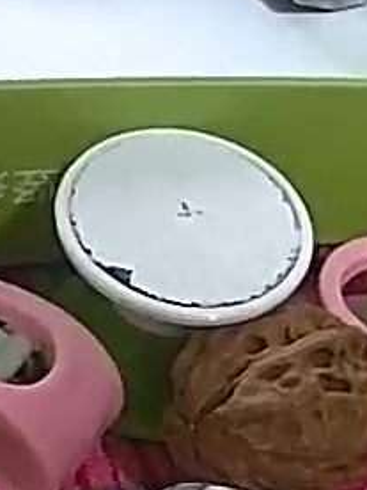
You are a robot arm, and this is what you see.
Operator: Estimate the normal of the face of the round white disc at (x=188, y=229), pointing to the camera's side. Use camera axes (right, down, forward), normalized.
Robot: [0.19, -0.66, -0.73]
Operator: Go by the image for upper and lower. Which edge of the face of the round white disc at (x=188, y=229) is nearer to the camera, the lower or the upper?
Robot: Lower
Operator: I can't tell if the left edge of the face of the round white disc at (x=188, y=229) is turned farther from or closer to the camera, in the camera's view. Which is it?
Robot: Closer
